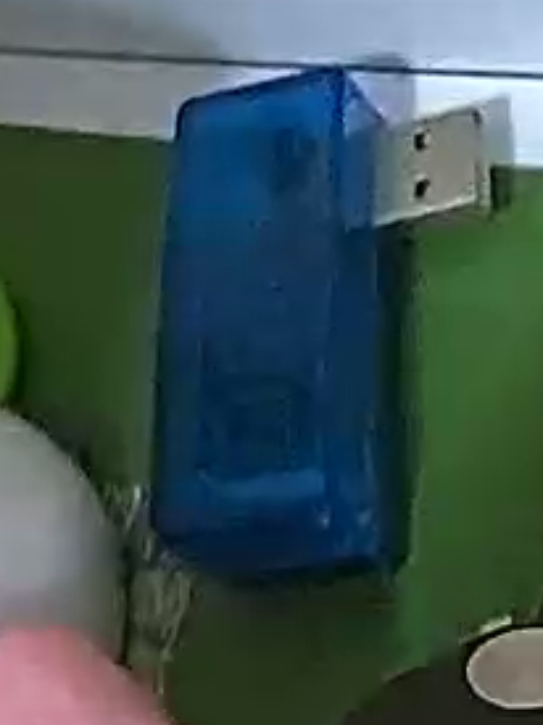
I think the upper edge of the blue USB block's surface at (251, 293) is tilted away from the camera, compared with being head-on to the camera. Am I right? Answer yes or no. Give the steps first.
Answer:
Normal (right, down, forward): x=-0.47, y=-0.37, z=-0.80
Result: Yes
